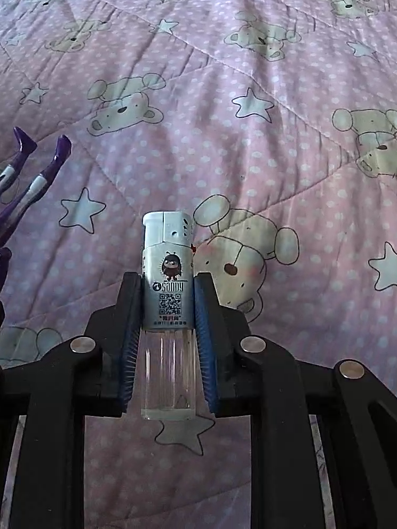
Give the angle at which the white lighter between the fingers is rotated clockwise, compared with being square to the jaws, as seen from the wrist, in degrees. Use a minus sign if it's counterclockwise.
-2

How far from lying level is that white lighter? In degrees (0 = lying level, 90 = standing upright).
12 degrees.

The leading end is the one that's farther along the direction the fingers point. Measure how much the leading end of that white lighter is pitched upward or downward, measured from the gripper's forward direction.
58 degrees up.

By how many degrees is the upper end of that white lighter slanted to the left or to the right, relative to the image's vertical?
2 degrees left.

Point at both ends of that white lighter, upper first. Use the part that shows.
(166, 211) and (172, 420)

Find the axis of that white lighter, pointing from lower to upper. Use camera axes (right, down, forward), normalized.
[-0.05, -0.99, 0.09]

